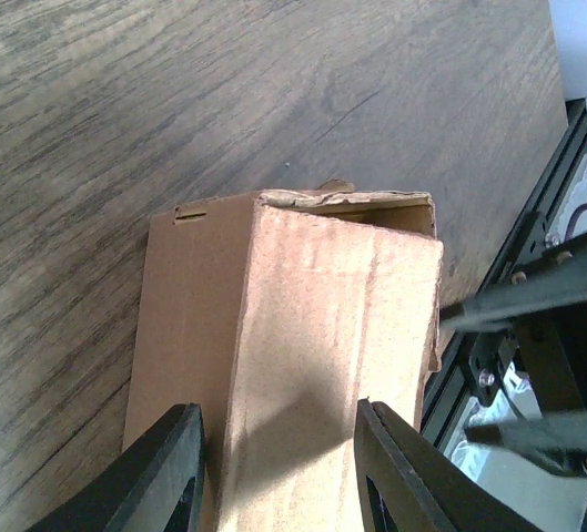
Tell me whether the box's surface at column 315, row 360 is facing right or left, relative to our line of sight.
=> Right
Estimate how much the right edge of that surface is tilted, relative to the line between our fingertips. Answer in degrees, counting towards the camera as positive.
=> -25
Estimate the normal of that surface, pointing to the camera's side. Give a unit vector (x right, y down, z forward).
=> [0.46, 0.04, -0.89]
